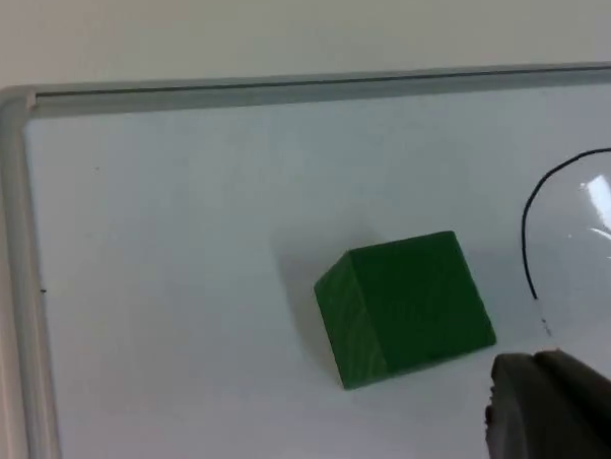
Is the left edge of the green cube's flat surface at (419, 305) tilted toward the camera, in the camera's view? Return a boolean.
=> true
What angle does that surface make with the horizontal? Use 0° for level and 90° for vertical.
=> 5°
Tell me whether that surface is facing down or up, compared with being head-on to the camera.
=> up
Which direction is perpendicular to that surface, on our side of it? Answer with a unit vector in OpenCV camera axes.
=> (0.20, -0.40, -0.89)
